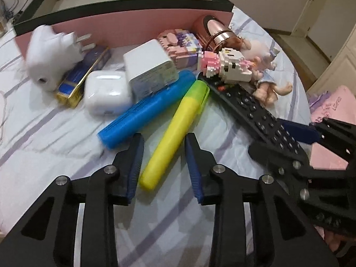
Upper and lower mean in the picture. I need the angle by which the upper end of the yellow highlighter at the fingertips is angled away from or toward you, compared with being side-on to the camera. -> away from me by 25°
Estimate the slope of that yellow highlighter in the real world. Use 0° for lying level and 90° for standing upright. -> 3°
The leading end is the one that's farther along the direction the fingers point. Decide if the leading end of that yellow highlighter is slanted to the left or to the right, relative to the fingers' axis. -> to the right
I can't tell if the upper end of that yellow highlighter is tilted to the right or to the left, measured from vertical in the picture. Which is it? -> to the right
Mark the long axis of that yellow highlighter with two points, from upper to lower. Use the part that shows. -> (202,81) and (144,188)
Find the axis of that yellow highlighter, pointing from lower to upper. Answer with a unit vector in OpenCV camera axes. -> [0.43, -0.81, 0.39]
